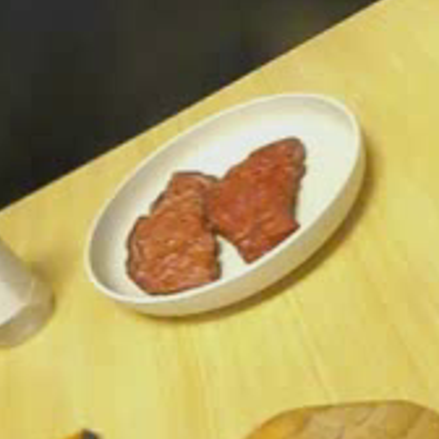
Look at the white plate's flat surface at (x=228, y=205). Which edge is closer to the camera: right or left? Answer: The right edge.
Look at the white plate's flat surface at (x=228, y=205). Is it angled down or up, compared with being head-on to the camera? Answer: Up.
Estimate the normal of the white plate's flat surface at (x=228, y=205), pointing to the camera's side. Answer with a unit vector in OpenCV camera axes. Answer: (-0.50, -0.68, -0.54)
